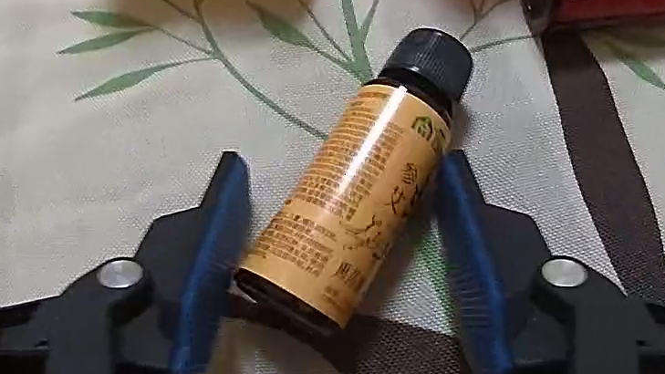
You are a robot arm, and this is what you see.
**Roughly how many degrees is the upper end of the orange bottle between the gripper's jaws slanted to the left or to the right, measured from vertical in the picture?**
31° to the right

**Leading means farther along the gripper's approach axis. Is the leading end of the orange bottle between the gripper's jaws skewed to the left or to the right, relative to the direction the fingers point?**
to the right

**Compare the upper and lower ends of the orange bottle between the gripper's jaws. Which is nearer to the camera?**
the lower end

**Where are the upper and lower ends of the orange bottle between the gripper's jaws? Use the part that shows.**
(x=450, y=35) and (x=279, y=325)

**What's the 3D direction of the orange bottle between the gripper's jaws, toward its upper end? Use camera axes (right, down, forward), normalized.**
[0.49, -0.79, 0.37]

